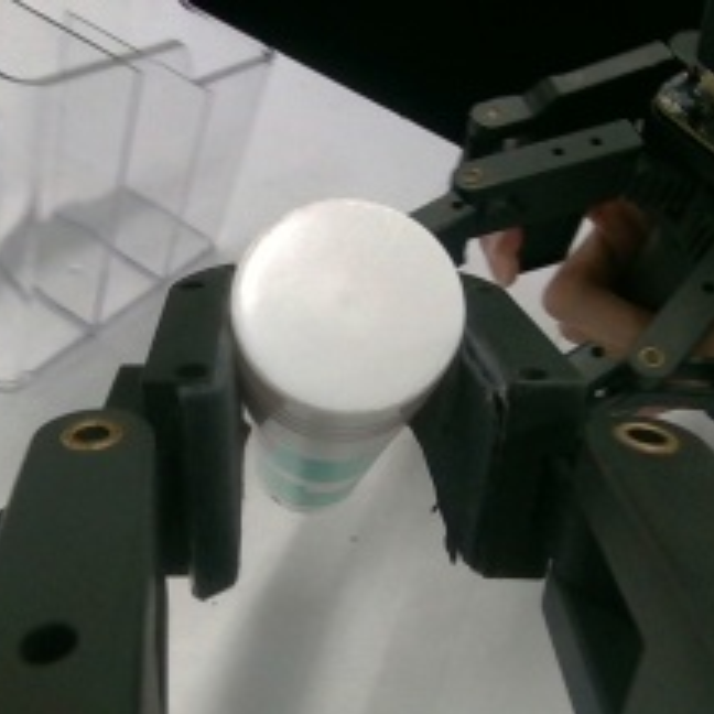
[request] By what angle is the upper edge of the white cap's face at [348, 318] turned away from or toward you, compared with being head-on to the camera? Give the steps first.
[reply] Normal (right, down, forward): x=0.09, y=-0.29, z=-0.95
Result: away from me by 20°
